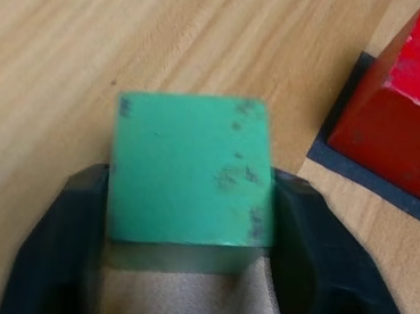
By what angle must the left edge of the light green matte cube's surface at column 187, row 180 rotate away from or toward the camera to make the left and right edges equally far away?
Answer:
turn it 6° away from the camera
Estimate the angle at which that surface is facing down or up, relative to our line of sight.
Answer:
19° up
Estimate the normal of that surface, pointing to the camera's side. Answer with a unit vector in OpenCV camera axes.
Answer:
(0.15, -0.37, -0.92)
